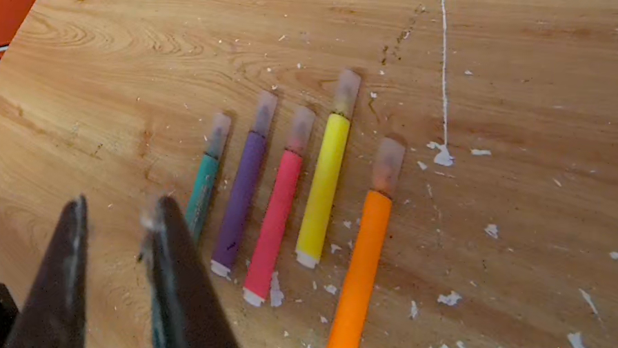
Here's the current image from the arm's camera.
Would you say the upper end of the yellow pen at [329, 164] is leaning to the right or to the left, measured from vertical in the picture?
right

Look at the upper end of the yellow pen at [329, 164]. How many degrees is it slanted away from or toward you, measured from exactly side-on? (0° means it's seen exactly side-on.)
15 degrees away

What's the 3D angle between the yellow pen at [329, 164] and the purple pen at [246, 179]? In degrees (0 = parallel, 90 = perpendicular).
3 degrees

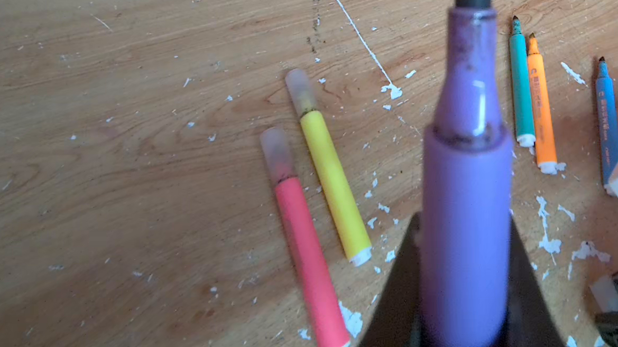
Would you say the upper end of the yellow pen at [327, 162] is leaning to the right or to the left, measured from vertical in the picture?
left

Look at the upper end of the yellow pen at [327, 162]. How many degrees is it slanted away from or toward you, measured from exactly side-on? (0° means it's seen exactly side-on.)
16 degrees away

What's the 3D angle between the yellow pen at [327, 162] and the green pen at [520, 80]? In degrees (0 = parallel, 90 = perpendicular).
33 degrees

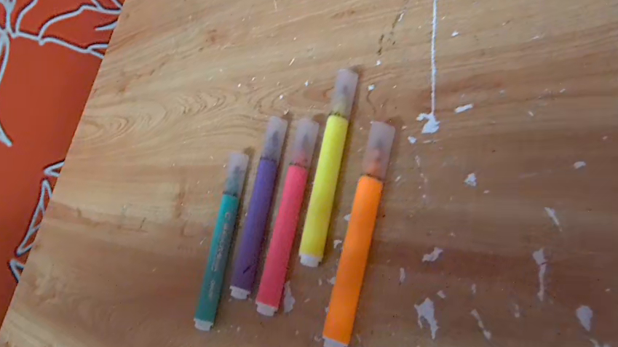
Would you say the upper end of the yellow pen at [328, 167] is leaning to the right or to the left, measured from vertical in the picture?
right

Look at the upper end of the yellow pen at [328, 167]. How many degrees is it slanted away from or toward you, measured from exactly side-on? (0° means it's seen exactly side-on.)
18 degrees away

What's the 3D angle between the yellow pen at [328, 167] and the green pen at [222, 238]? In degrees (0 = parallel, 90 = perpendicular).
6 degrees

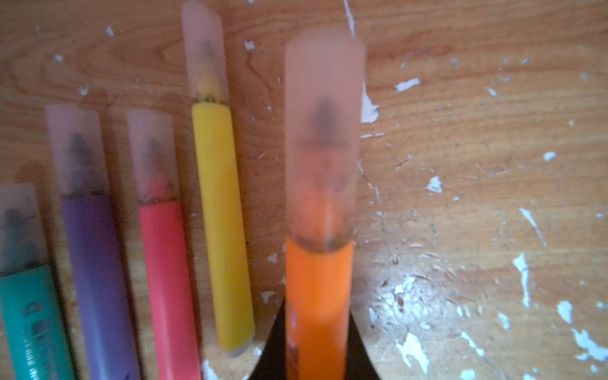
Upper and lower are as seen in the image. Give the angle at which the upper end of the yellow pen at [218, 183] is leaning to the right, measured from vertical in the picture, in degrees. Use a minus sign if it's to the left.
-6

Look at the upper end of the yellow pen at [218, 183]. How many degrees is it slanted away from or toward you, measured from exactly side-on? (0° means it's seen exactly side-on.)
0 degrees

